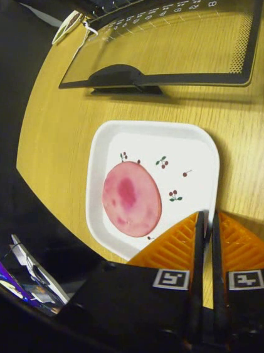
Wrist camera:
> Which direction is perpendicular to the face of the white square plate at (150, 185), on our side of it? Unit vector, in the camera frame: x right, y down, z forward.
[-0.68, -0.02, -0.74]
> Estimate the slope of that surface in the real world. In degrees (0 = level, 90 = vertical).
6°.
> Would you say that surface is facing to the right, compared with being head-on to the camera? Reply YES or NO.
NO
